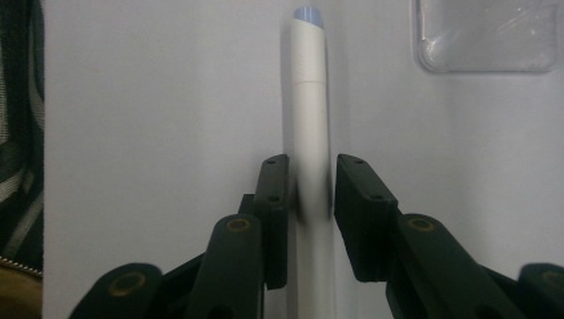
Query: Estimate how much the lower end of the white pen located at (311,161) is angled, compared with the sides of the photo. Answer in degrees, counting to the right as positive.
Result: 1
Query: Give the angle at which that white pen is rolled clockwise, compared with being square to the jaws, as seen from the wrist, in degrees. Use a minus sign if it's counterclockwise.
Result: -2
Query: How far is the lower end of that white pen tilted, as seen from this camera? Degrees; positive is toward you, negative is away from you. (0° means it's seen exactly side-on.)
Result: -2
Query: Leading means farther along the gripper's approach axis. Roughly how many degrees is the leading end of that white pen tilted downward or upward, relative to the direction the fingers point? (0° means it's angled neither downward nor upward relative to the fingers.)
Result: Up by 73°
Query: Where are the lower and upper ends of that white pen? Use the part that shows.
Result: (315,318) and (307,6)
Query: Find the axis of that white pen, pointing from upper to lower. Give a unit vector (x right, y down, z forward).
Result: [0.03, 1.00, 0.01]
